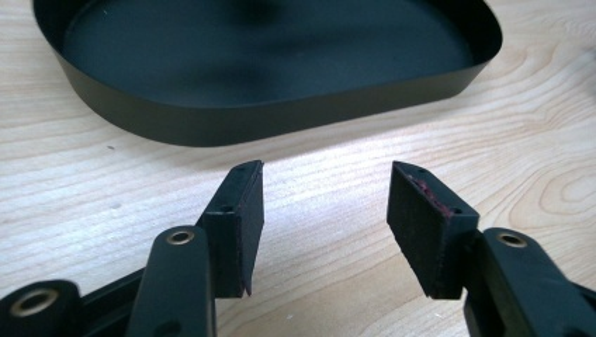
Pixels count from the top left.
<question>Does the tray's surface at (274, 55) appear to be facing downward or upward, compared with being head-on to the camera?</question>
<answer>up</answer>
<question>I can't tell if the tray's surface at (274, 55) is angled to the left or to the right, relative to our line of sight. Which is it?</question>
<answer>right</answer>
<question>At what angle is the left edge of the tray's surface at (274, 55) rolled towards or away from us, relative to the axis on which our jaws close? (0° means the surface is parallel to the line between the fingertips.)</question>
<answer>13° towards</answer>
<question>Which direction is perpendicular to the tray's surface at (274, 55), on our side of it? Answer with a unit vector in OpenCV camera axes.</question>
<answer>x=0.22, y=-0.50, z=-0.84</answer>
